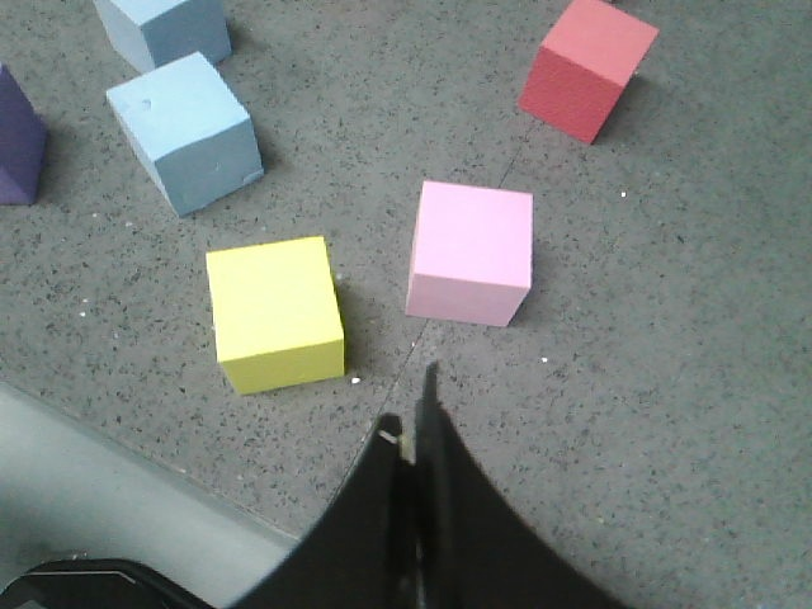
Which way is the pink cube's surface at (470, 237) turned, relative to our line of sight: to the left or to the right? to the right
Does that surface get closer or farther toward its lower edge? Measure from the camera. closer
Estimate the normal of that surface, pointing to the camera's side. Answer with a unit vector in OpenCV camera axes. x=0.10, y=-0.40, z=-0.91
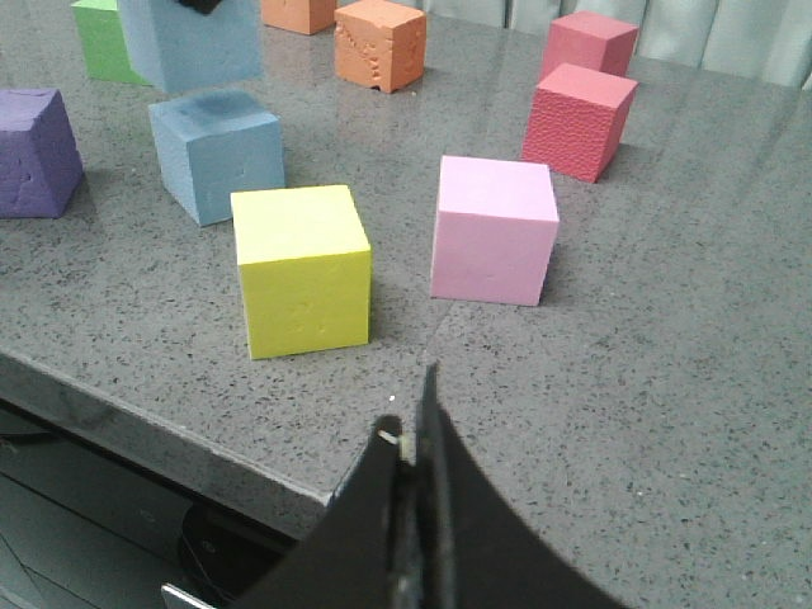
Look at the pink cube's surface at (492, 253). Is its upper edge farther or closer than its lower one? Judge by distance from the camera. closer
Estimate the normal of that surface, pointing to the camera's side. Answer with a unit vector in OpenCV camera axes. x=-0.07, y=0.67, z=-0.74
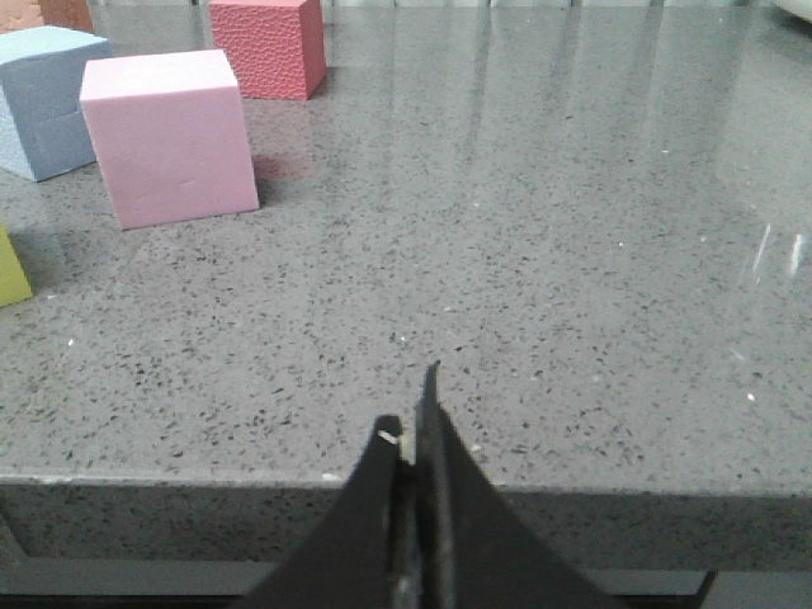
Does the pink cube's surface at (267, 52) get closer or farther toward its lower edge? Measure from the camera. farther
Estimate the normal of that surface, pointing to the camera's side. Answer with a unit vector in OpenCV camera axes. x=-0.12, y=0.60, z=-0.79
